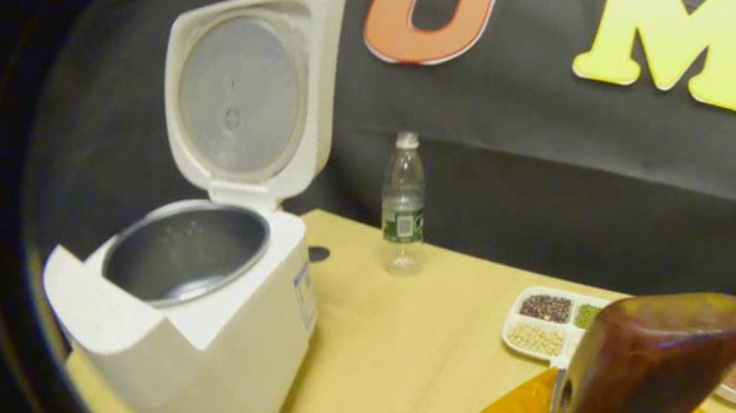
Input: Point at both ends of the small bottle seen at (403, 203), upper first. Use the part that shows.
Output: (407, 132) and (404, 275)
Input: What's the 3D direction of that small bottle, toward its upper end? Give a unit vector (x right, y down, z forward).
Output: [-0.01, -0.96, -0.27]
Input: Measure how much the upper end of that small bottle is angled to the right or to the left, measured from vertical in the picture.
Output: 1° to the right
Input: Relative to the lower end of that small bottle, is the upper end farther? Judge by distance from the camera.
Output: no
